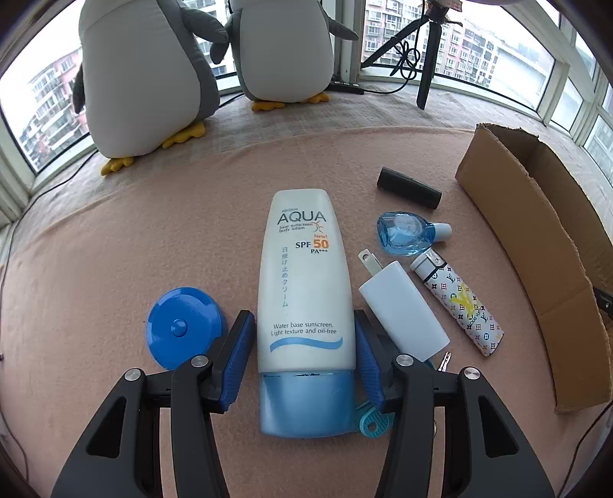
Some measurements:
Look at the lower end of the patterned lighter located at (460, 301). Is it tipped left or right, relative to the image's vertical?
right
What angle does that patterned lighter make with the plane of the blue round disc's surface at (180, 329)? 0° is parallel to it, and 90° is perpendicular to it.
0°
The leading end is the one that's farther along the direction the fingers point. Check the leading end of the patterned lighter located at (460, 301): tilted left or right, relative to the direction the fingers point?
left
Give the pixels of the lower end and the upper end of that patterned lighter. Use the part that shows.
(496, 349) and (419, 254)
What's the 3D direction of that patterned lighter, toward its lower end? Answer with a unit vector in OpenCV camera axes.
x=0.57, y=0.70, z=-0.43
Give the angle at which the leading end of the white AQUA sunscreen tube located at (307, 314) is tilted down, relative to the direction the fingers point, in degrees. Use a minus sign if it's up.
-43
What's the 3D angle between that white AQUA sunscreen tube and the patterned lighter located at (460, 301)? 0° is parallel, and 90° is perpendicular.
34°
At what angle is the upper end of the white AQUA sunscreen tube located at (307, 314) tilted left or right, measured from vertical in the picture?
0°
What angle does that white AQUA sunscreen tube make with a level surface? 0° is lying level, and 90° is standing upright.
2°
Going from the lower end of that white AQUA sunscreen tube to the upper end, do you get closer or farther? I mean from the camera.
farther
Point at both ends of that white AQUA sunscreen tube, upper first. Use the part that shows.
(305, 189) and (307, 437)
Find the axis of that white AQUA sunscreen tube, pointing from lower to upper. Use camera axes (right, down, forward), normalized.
x=-0.01, y=-0.84, z=0.55
